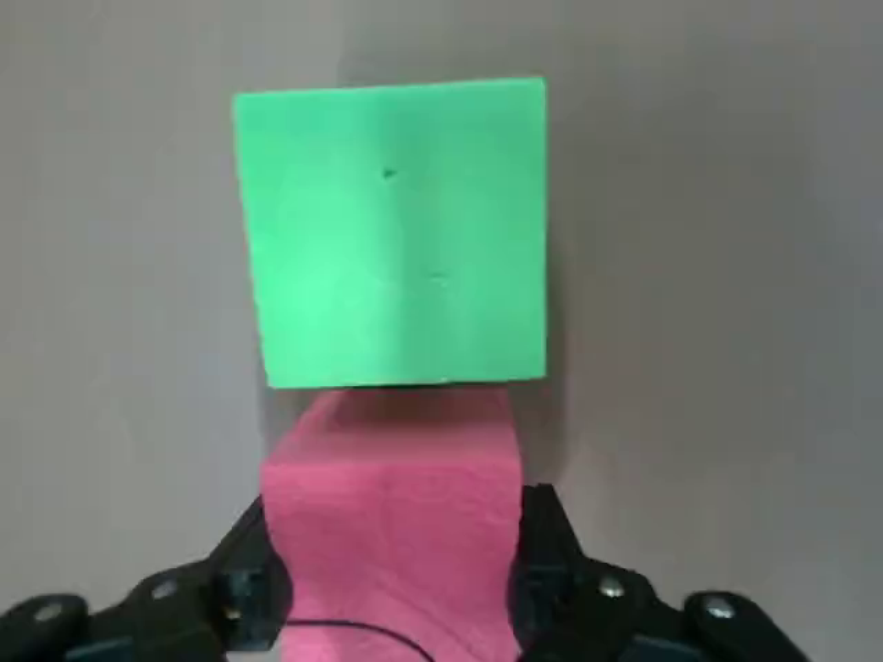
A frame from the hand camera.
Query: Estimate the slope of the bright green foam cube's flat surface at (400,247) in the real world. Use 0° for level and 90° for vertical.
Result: 1 degree
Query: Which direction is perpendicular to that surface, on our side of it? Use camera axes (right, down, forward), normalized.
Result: x=-0.03, y=0.18, z=-0.98
